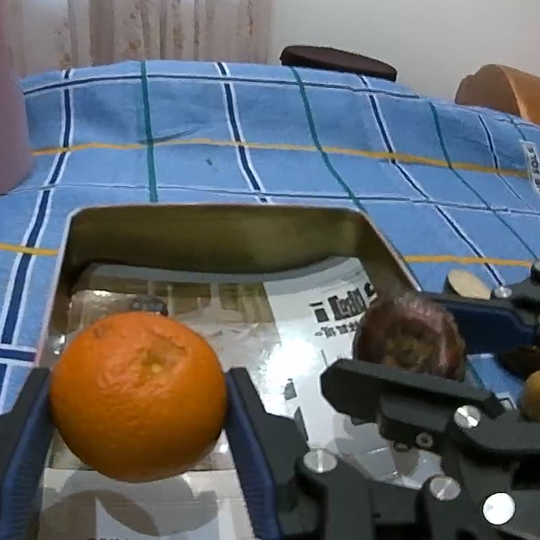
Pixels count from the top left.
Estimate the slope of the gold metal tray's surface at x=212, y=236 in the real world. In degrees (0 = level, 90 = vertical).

89°

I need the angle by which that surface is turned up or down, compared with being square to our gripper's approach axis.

24° down

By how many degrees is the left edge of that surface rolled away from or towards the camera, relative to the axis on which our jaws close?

2° away

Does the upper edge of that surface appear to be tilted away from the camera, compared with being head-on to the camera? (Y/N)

N

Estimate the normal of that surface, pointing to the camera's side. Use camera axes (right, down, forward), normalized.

(0.20, 0.64, -0.74)

